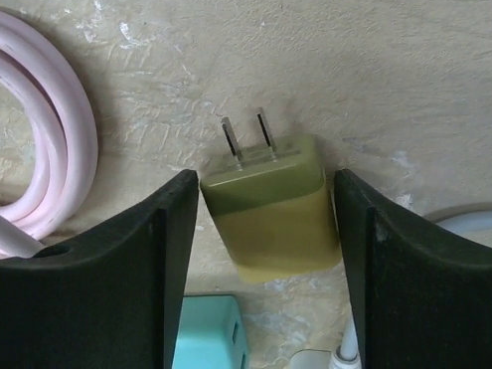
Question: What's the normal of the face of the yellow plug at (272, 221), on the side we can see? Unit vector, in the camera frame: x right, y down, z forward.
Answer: [-0.10, 0.48, -0.87]

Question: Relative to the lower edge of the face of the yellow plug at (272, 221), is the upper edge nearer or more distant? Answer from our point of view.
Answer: Nearer

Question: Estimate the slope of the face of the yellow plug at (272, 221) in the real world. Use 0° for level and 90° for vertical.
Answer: 5 degrees

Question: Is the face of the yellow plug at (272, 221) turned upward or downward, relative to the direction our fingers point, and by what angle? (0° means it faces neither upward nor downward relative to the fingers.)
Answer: Upward by 30 degrees

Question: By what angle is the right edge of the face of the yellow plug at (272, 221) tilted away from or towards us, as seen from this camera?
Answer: Towards us by 3 degrees

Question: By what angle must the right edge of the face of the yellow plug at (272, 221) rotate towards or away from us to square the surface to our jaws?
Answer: Turn it away from us by 3 degrees

